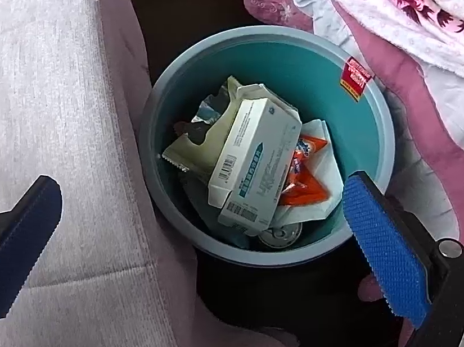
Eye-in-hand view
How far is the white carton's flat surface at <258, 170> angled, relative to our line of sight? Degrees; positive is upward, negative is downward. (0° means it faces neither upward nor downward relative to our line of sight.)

-1

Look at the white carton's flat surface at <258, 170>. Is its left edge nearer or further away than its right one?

Nearer.

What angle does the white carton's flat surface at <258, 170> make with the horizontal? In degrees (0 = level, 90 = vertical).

40°.

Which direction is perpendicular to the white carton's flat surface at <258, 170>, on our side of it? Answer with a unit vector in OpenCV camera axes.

x=0.57, y=0.02, z=-0.82

